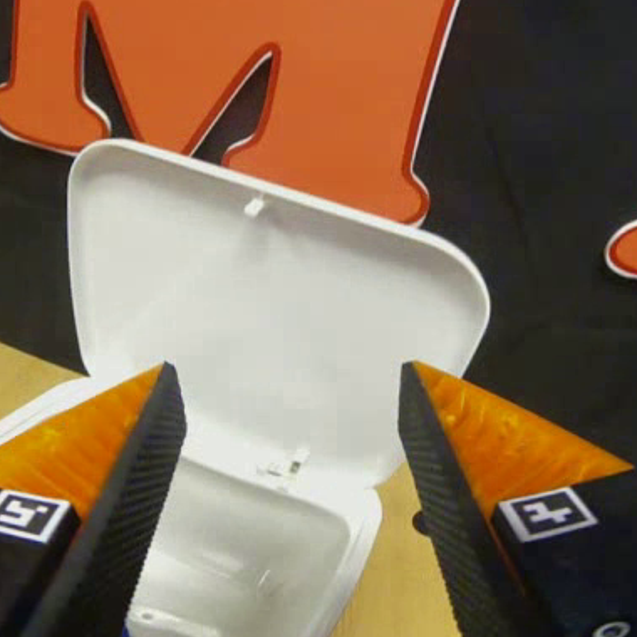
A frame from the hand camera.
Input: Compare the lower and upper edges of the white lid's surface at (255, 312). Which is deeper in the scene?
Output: The lower edge.
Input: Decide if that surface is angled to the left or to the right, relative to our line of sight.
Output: To the left.
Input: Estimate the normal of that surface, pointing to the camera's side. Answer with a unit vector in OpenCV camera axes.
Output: x=-0.37, y=0.52, z=-0.77
